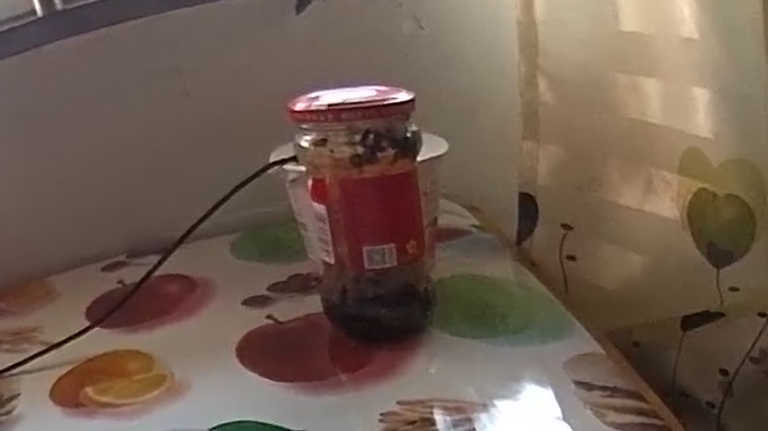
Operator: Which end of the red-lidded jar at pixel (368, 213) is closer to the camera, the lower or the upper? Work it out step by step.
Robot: Ends: upper (350, 86); lower (381, 342)
Axis, lower to upper (right, down, forward): (-0.07, -0.95, -0.30)
Result: upper
